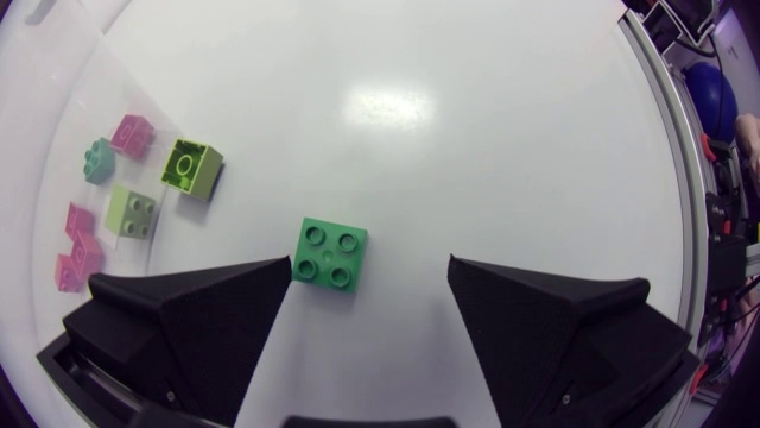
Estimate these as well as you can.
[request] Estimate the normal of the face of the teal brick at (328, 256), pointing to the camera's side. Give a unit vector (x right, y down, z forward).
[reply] x=0.03, y=-0.19, z=-0.98
